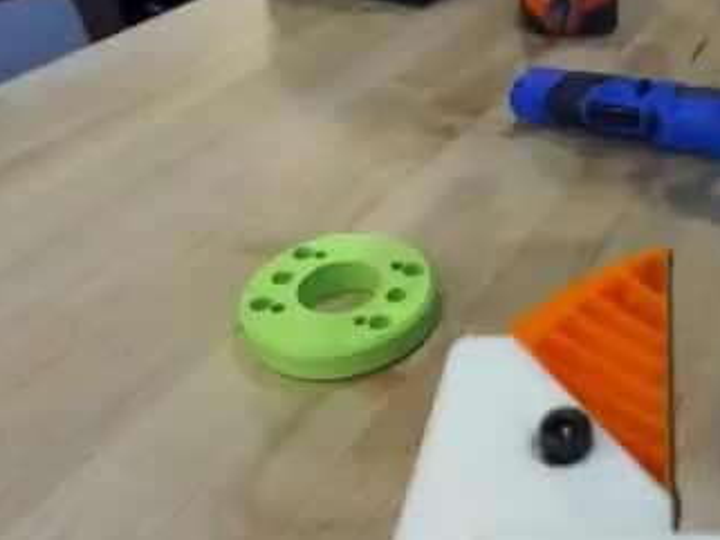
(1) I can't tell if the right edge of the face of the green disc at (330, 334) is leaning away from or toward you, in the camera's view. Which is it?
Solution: Toward.
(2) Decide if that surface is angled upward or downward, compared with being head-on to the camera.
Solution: Up.
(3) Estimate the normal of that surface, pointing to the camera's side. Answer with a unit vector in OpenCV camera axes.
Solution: (-0.17, -0.76, -0.63)
